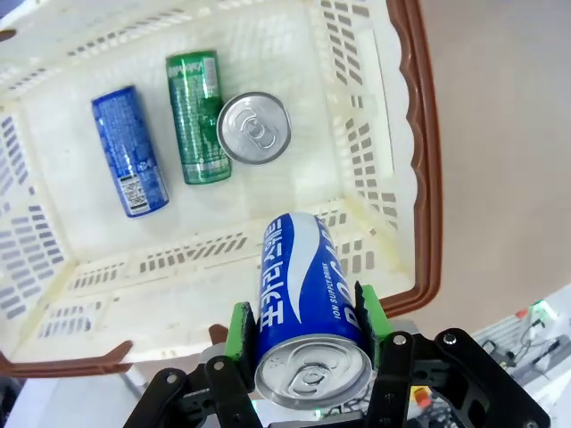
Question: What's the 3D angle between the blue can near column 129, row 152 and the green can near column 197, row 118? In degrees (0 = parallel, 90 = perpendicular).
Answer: 5°

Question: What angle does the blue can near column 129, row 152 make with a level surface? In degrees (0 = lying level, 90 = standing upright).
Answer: 2°

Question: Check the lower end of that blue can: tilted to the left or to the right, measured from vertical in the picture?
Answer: right

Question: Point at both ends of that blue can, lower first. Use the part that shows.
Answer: column 147, row 214 and column 115, row 90

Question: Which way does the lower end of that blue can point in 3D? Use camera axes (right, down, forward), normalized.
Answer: (0.16, 0.92, 0.34)

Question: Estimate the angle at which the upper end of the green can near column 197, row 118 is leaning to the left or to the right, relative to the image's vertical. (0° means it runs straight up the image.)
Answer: left by 7°

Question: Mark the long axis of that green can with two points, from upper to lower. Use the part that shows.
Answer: column 190, row 52 and column 206, row 183

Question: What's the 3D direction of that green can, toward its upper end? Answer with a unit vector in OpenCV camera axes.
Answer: (-0.08, -0.93, -0.36)

